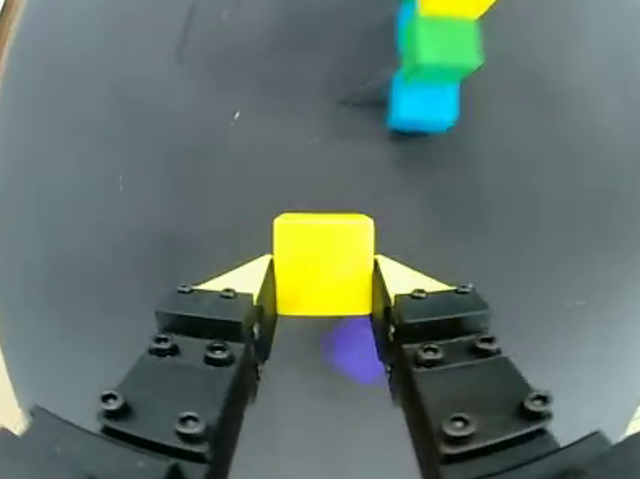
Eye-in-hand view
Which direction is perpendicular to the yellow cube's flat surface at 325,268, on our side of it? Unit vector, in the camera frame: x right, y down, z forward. (-0.02, -0.05, -1.00)
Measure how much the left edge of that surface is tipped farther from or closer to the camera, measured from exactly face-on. 0°
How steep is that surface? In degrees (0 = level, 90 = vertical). 13°
